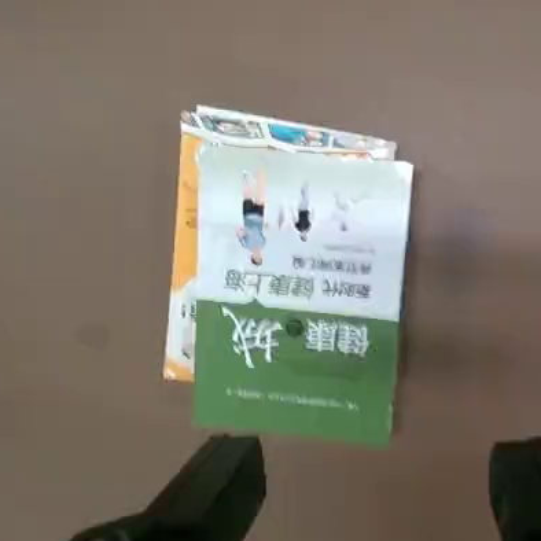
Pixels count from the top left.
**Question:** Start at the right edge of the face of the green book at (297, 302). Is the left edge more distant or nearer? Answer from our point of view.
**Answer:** More distant

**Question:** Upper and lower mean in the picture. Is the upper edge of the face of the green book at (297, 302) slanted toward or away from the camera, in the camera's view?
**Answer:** Toward

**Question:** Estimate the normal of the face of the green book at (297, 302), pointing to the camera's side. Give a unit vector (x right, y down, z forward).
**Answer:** (-0.30, 0.13, -0.94)

